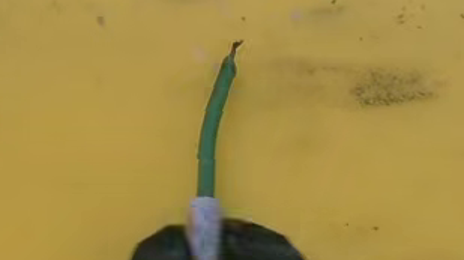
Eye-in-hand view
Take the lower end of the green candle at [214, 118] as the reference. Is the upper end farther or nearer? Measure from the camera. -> Farther.
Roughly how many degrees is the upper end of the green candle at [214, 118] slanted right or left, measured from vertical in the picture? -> 13° right.
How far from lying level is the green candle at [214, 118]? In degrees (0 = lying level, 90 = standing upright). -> 2°.
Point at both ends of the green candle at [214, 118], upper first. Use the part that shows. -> [232, 39] and [197, 195]
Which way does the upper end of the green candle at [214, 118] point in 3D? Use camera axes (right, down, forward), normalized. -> x=0.16, y=-0.79, z=0.59
